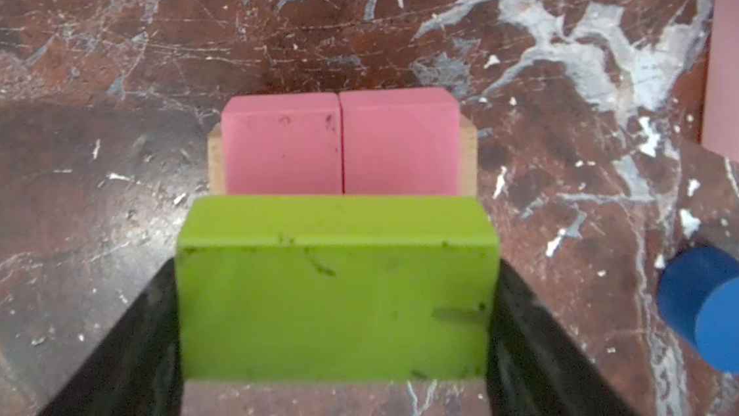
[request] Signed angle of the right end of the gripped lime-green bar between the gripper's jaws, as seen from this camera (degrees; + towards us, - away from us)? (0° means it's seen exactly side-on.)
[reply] -3
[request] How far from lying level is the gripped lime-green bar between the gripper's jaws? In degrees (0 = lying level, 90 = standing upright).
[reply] 1°
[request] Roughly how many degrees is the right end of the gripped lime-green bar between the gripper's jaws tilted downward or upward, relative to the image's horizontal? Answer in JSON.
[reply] {"direction": "up", "degrees": 1}
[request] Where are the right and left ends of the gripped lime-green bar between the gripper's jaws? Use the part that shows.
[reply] 506,291 and 170,297
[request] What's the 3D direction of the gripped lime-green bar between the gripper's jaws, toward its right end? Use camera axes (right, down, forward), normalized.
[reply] [0.99, -0.03, 0.11]
